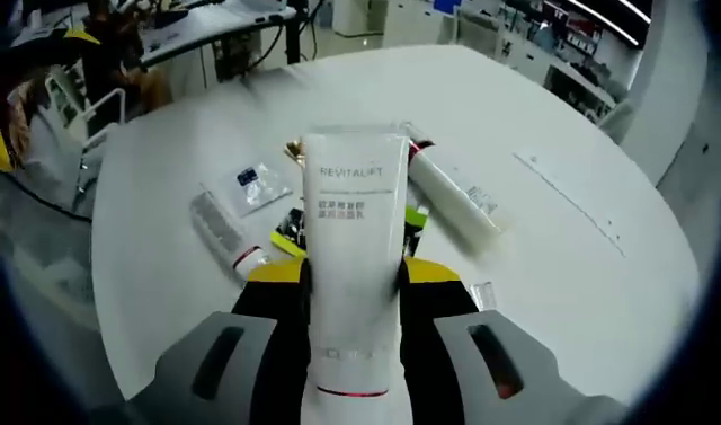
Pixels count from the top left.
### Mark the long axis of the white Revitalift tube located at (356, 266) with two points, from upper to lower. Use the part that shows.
(360, 127) and (351, 401)

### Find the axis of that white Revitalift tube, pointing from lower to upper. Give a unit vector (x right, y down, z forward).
(0.03, -0.99, -0.13)

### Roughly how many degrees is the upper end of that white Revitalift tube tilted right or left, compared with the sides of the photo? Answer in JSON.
{"direction": "right", "degrees": 2}

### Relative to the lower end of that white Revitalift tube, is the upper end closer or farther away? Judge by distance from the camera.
closer

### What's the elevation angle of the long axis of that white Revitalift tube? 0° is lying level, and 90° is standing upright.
42 degrees

